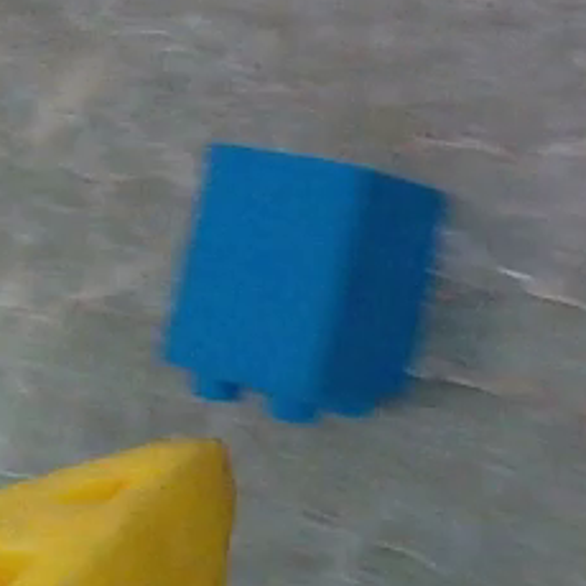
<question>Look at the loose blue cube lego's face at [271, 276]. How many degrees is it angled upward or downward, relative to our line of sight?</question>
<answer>Upward by 6°</answer>
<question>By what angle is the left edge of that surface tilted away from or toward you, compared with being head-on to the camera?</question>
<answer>Away from me by 36°</answer>
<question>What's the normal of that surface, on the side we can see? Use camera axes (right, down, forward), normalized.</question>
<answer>x=-0.58, y=-0.07, z=-0.81</answer>
